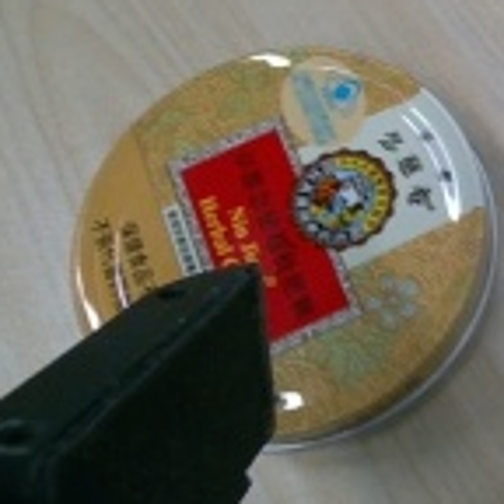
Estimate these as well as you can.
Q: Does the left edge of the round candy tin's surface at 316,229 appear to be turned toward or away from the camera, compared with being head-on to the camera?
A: away
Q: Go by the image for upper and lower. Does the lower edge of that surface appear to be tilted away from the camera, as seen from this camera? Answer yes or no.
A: no
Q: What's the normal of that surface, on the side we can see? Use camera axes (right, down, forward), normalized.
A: [-0.37, -0.31, -0.88]
